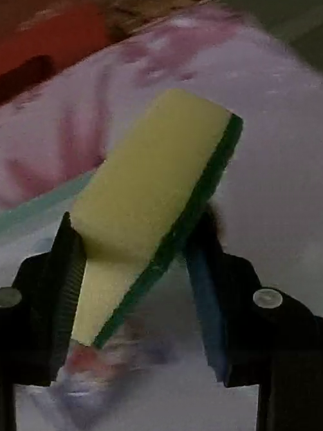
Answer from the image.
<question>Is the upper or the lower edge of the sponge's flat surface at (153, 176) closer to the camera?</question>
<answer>Lower.</answer>
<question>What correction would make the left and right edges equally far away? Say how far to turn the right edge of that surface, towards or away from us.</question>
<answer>Turn it 4° away from us.</answer>
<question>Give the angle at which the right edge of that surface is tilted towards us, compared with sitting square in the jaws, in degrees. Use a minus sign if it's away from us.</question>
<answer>7</answer>
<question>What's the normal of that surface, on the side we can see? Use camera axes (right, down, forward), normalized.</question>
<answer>x=-0.05, y=-0.34, z=-0.94</answer>
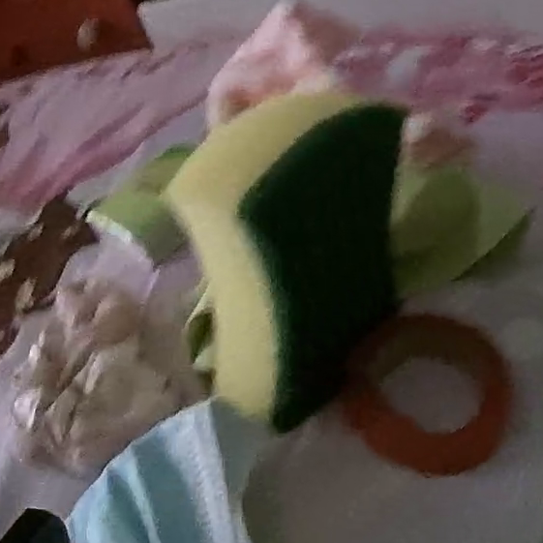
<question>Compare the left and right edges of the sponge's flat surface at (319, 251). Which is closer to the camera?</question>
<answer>Left.</answer>
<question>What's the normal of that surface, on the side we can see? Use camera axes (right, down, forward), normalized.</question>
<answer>x=0.75, y=0.33, z=-0.58</answer>
